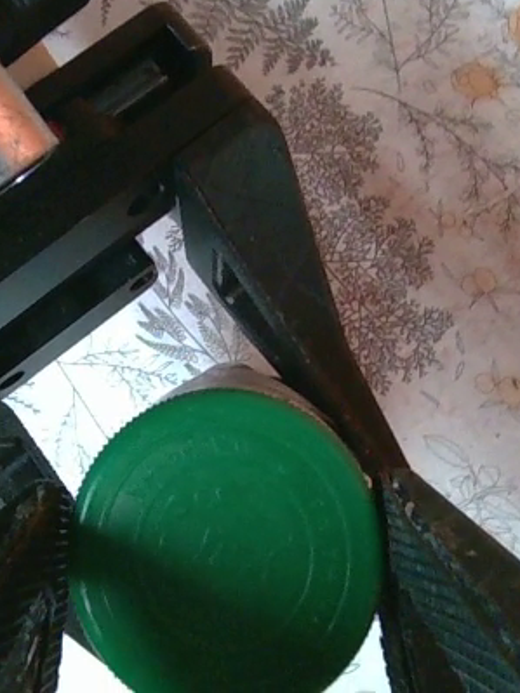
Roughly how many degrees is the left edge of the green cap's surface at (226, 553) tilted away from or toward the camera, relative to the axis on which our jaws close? Away from the camera by 3 degrees
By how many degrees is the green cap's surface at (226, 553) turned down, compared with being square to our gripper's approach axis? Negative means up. -34
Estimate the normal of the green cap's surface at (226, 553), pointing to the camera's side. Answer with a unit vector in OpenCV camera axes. x=0.02, y=-0.03, z=-1.00
